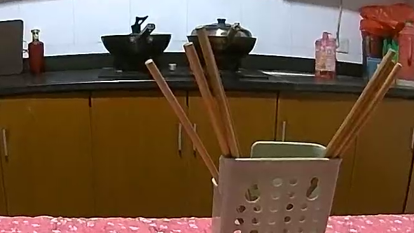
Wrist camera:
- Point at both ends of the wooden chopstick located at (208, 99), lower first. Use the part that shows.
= (228, 156) and (187, 42)
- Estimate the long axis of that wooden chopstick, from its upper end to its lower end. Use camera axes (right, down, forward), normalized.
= (0.31, 0.88, 0.35)
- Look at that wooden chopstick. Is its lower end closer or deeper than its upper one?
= Deeper
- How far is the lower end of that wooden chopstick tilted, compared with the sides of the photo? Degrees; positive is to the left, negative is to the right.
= -20
